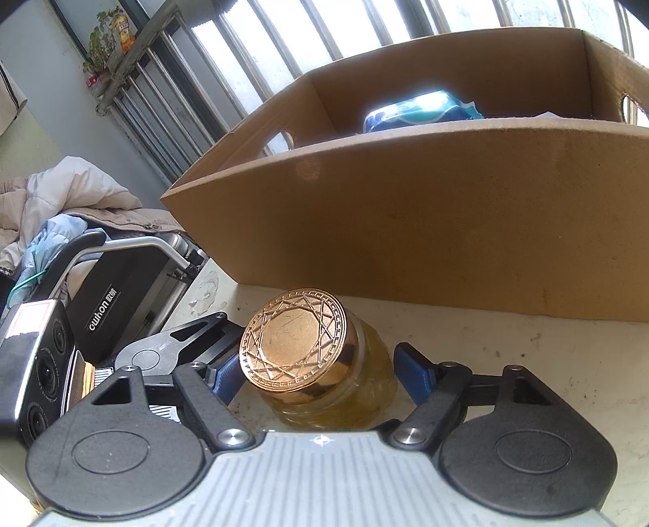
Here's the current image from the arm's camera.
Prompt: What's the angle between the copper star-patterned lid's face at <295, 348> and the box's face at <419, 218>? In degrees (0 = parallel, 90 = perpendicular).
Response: 89 degrees

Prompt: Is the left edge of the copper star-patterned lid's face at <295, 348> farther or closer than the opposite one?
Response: Farther

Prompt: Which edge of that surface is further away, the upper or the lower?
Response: Upper

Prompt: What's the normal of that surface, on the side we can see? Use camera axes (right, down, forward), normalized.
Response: (-0.34, -0.63, -0.70)

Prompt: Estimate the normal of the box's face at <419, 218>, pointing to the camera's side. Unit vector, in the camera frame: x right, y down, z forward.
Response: (-0.39, 0.76, -0.52)

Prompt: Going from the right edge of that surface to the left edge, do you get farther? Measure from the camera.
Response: Yes

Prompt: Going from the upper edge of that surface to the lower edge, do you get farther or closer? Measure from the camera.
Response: Farther

